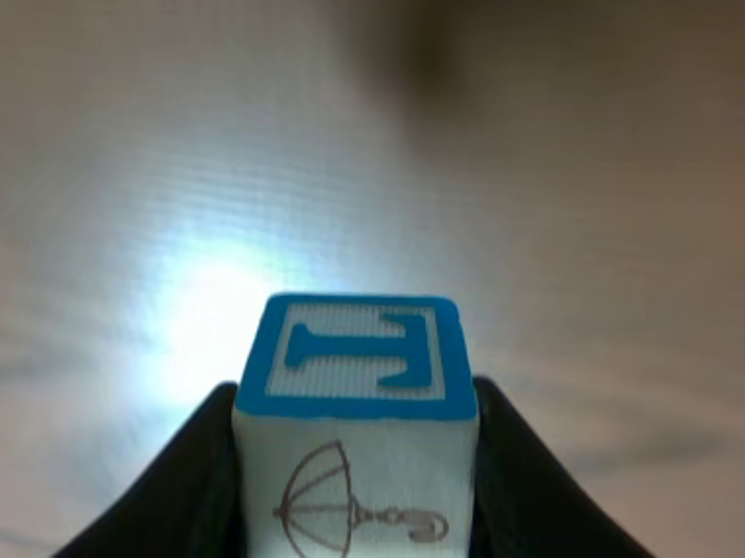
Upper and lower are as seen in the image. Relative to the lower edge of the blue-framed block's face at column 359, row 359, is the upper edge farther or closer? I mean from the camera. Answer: Farther.
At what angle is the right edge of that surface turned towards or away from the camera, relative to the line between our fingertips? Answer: 0 degrees.
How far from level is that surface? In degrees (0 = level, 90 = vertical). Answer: 79 degrees.
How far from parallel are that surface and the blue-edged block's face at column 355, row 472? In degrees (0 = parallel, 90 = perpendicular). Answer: 81 degrees.
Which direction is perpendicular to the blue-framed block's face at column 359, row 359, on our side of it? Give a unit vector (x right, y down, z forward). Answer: [0.02, -0.85, -0.52]
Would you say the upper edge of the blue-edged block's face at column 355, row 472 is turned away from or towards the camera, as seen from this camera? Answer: Towards.
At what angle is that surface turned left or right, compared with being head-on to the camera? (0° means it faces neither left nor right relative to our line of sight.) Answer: 0 degrees.
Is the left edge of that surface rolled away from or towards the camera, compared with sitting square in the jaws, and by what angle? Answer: 0 degrees.
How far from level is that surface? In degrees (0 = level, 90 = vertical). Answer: 4 degrees.
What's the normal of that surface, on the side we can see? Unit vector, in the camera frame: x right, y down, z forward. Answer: [0.03, 0.39, -0.92]
